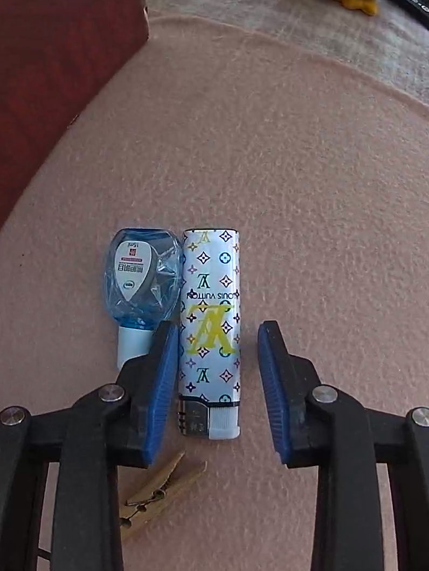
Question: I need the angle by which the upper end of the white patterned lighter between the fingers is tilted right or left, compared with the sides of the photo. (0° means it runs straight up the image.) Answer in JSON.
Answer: {"direction": "right", "degrees": 1}

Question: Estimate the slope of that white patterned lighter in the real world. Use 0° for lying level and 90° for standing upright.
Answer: 2 deg

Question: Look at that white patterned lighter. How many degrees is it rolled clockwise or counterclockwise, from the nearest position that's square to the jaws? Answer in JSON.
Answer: {"direction": "clockwise", "degrees": 1}

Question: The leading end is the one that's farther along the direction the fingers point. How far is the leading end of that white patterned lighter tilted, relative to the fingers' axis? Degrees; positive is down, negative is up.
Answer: -55

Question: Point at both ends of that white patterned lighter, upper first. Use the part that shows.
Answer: x=211, y=228 and x=208, y=439

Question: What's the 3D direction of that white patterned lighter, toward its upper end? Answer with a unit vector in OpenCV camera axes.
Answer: x=0.01, y=-0.97, z=0.22

